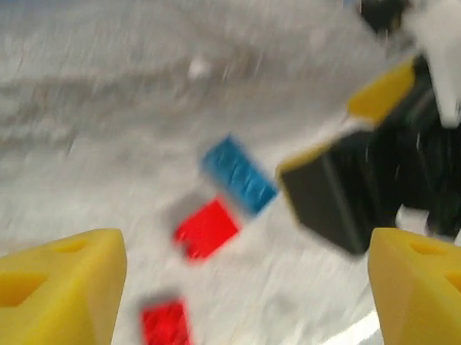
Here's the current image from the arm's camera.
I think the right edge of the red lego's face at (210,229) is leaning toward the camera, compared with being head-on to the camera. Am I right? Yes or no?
no

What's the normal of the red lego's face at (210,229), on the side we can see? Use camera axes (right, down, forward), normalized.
x=0.23, y=-0.21, z=-0.95

